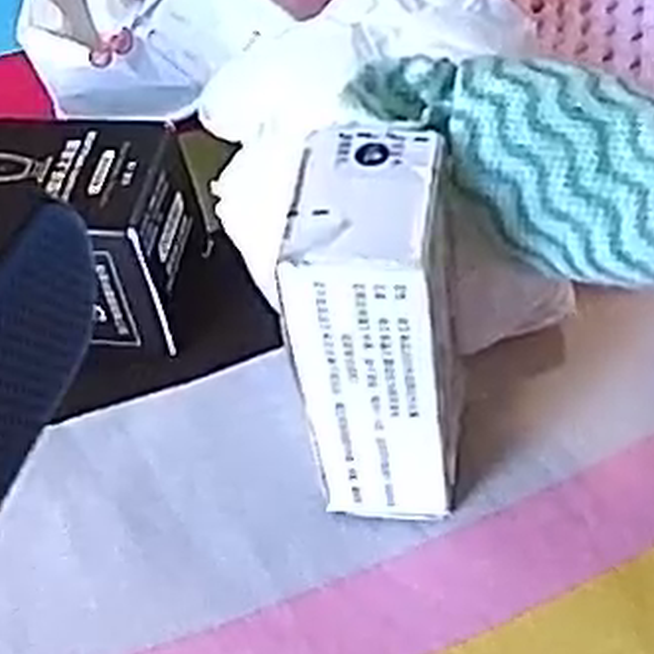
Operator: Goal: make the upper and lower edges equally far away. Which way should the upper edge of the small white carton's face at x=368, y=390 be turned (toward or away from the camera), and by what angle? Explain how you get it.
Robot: Normal (right, down, forward): x=-0.14, y=0.76, z=-0.64
Result: Turn it 53° away from the camera
